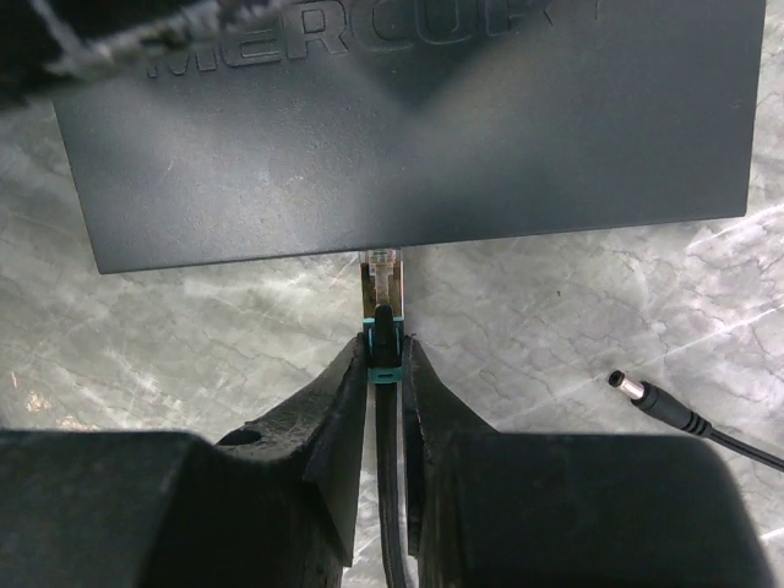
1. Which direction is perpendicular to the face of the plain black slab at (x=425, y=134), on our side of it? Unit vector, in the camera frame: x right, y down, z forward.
x=-0.06, y=0.29, z=-0.96
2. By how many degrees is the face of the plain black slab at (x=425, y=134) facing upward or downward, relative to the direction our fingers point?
Up by 34 deg.
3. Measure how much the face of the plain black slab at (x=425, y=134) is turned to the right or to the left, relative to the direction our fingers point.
Left by 2 deg.
